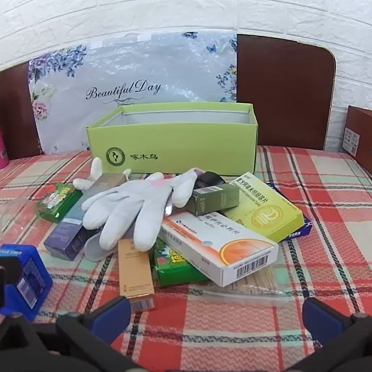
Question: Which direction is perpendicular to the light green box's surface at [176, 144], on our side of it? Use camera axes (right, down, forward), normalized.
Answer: x=-0.15, y=0.51, z=-0.84

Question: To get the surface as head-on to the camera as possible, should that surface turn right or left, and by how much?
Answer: turn it right by 12°

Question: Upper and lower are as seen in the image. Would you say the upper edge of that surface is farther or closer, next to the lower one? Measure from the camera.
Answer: closer

